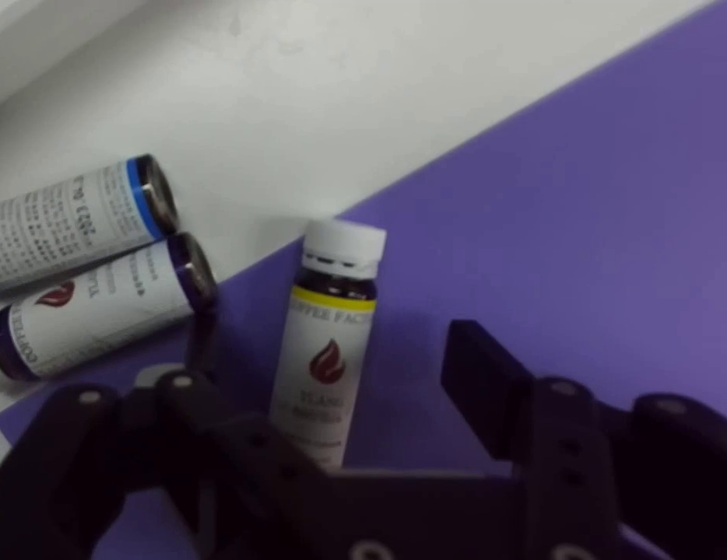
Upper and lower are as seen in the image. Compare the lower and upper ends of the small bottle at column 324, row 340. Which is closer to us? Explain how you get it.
Ends: upper column 346, row 221; lower column 302, row 463
Axis, lower to upper (right, down, forward): [0.18, -0.98, -0.10]
Result: Upper
